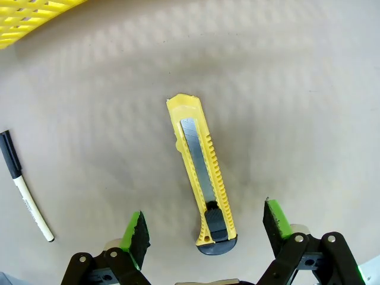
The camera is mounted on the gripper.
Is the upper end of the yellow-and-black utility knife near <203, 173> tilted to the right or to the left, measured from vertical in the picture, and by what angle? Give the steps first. Ends: upper <180, 93>; lower <225, 252>
Result: 16° left
